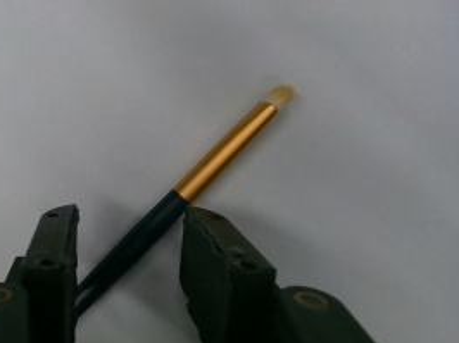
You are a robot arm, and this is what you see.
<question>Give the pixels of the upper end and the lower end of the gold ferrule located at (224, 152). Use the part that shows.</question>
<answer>(272, 104) and (181, 195)</answer>
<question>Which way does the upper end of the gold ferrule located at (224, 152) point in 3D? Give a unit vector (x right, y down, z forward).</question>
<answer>[0.68, -0.72, 0.13]</answer>
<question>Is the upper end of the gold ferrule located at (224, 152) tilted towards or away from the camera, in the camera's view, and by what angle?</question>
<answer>Away by 9 deg.</answer>
